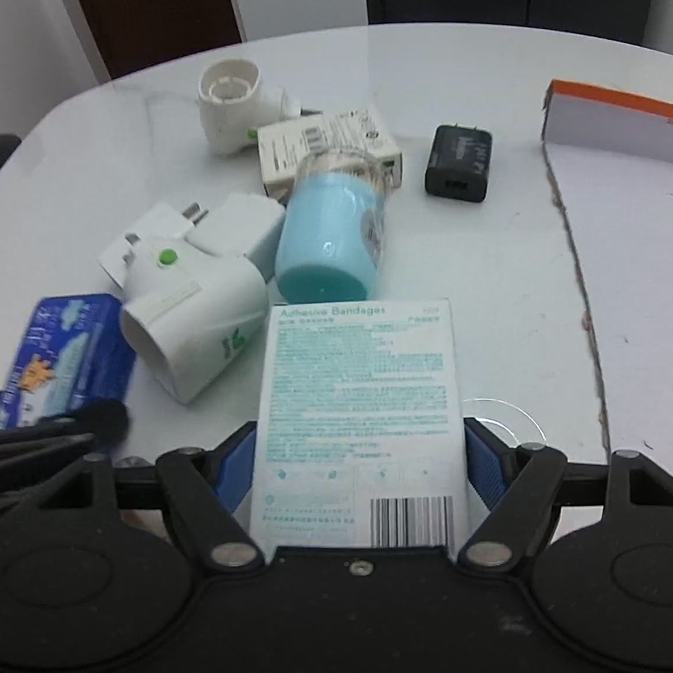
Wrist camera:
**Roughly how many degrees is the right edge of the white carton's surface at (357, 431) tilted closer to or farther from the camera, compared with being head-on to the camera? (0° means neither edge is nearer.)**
3 deg closer

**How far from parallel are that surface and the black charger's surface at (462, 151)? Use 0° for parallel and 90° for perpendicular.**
3 deg

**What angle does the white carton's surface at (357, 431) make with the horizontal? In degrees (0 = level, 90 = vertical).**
3 deg

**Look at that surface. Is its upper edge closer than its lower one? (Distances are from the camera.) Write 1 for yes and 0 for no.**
0

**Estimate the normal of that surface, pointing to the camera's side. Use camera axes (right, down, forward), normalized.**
[-0.09, -0.51, -0.86]

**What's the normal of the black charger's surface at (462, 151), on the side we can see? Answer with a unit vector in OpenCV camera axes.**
[-0.13, -0.48, -0.87]

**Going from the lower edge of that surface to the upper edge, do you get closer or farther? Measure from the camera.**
farther

